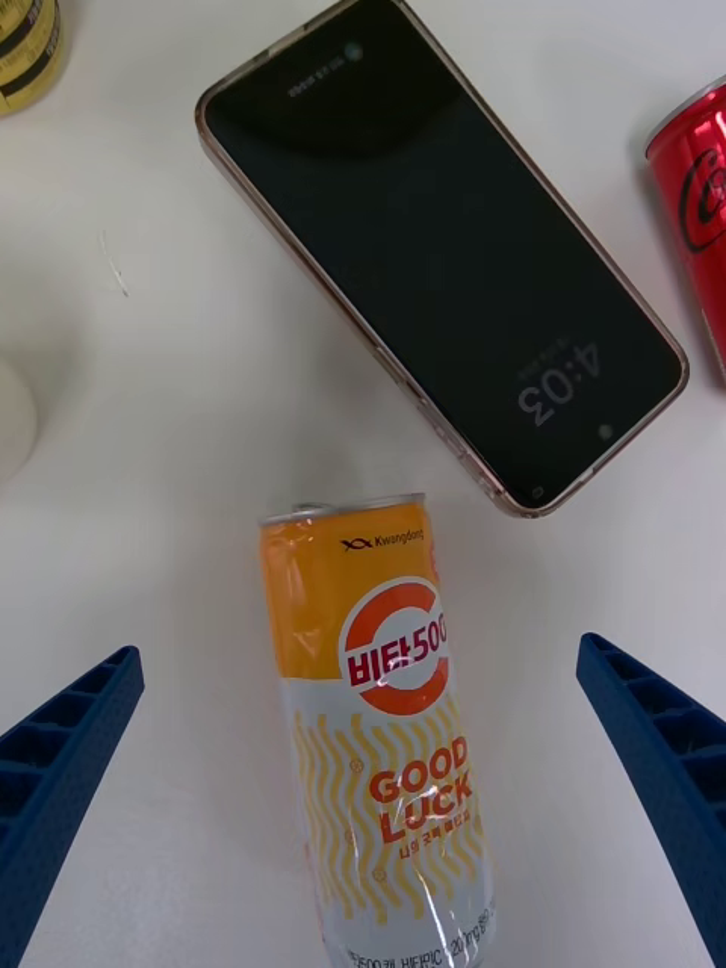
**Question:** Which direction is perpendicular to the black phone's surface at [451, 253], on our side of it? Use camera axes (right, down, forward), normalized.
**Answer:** (0.14, -0.08, -0.99)

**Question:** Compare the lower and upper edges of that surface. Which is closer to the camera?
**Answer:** Lower.

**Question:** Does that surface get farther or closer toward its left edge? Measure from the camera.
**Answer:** Closer.

